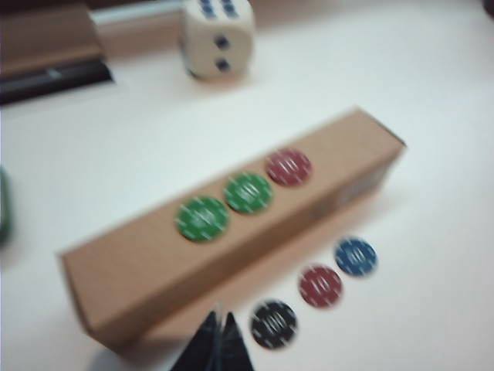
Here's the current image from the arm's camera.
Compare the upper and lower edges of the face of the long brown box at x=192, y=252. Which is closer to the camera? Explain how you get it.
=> Normal (right, down, forward): [0.05, -0.58, -0.81]
Result: lower
